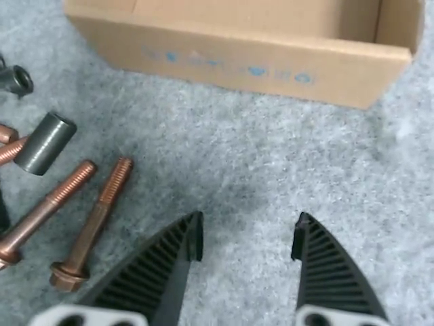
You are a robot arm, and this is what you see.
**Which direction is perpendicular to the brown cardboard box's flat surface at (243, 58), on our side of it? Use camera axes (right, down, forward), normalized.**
(-0.22, 0.96, -0.19)

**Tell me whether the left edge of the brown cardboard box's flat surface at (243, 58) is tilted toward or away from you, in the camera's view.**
away

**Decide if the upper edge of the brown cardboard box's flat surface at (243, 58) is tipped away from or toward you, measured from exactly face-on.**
toward

